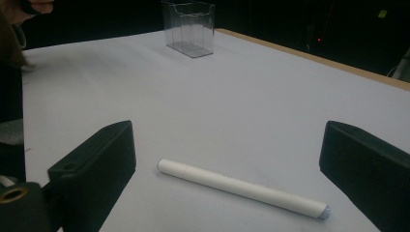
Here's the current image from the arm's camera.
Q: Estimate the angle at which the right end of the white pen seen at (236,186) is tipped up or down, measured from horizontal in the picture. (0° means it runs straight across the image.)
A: 16° down
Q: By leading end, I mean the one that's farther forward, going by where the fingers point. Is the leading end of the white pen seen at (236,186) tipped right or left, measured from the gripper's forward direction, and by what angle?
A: 71° left
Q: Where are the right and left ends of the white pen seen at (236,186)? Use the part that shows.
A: (329,212) and (157,164)
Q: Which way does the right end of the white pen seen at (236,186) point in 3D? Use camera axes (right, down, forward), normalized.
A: x=0.94, y=0.19, z=-0.27
